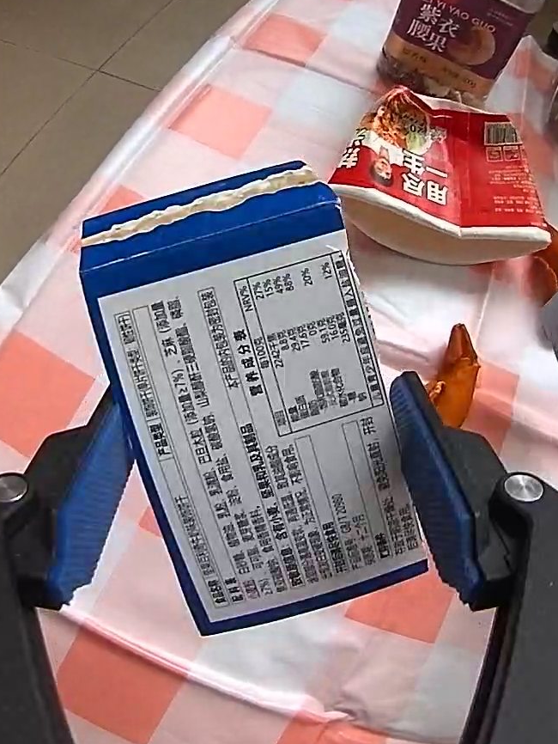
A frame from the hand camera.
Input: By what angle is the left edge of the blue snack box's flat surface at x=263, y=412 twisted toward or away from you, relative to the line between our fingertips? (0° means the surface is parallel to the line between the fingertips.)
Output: toward by 3°
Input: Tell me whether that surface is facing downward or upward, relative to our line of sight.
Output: down
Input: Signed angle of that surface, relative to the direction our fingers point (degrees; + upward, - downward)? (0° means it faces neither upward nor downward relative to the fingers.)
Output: 22
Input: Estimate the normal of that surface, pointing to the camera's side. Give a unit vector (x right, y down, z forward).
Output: [0.09, 0.11, -0.99]
